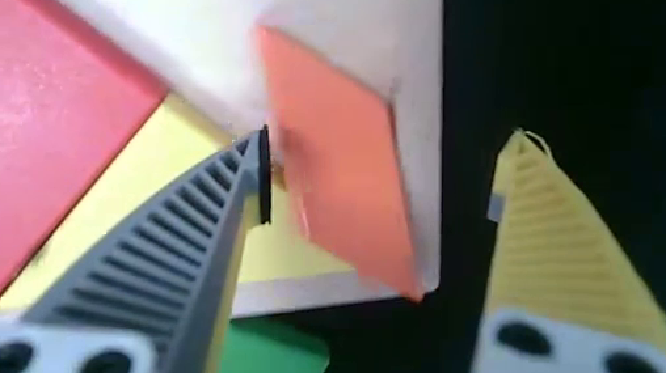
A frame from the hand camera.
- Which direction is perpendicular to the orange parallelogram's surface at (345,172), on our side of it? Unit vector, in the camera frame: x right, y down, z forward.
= [0.09, 0.47, -0.88]
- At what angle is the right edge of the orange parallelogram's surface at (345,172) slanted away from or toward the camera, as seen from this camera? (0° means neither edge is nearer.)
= Away by 7 degrees
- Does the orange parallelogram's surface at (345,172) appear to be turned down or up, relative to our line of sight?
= Down
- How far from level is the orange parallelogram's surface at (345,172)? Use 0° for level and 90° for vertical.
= 3 degrees
